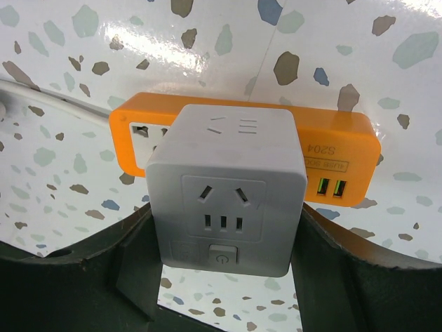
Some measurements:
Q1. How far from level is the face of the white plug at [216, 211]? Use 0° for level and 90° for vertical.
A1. 7 degrees

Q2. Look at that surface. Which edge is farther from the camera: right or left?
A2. The left edge

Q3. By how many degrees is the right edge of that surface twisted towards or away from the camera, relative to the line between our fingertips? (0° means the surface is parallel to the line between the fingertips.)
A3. 6 degrees towards the camera

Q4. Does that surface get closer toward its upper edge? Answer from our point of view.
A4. Yes

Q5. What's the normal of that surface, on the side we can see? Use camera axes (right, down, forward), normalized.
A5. [-0.13, 0.48, -0.87]

